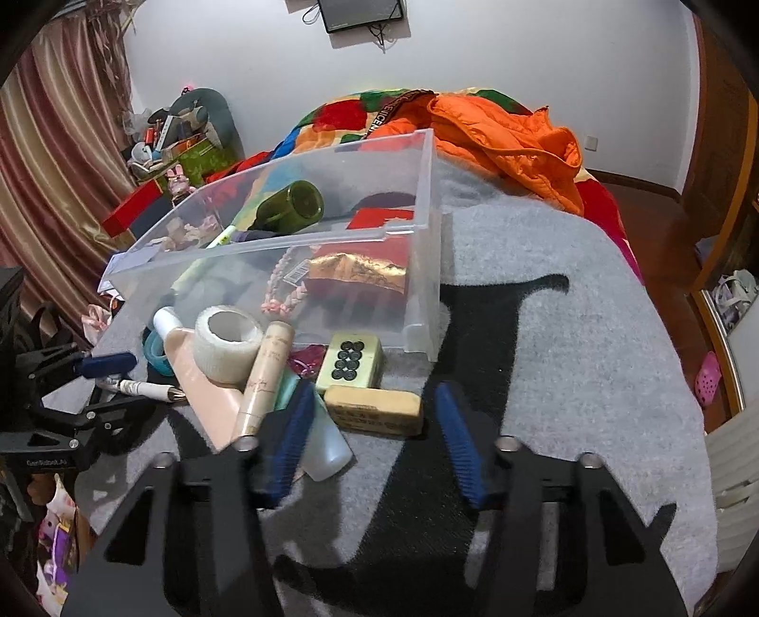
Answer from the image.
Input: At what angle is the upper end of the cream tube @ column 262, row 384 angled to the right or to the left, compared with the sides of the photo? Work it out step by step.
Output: Ends: upper column 286, row 323; lower column 241, row 445
Result: to the right by 20°
